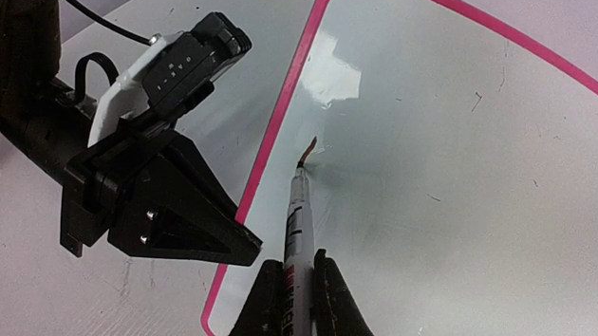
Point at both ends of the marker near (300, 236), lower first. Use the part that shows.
(298, 335) and (301, 136)
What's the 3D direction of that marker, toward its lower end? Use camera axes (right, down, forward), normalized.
(-0.01, 0.41, -0.91)
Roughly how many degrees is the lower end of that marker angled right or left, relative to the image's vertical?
left by 1°
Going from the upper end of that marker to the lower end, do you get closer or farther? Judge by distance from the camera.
closer
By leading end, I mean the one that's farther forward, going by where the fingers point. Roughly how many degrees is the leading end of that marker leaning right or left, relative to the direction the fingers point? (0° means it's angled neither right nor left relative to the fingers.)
right by 1°
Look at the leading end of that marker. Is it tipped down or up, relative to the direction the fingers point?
down
